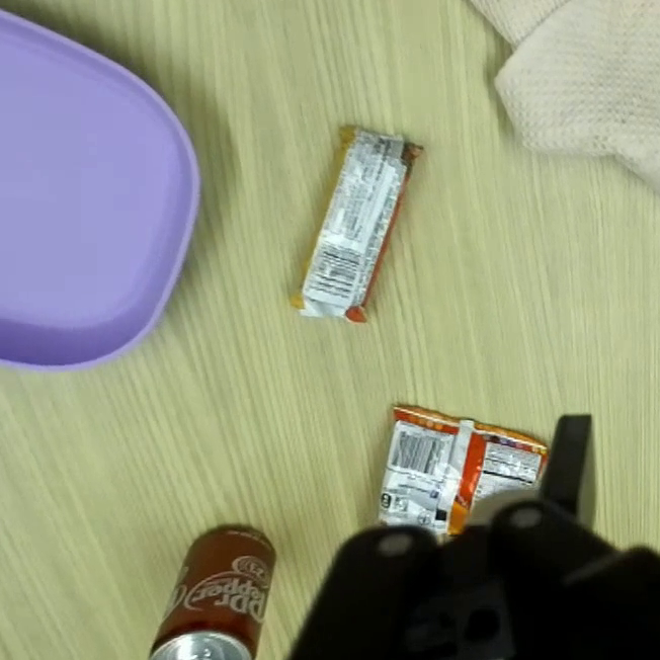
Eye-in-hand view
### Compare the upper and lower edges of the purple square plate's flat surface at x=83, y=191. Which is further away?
Lower.

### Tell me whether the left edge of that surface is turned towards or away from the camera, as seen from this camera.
Away.

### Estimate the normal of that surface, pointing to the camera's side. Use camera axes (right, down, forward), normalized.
[-0.07, 0.37, -0.93]

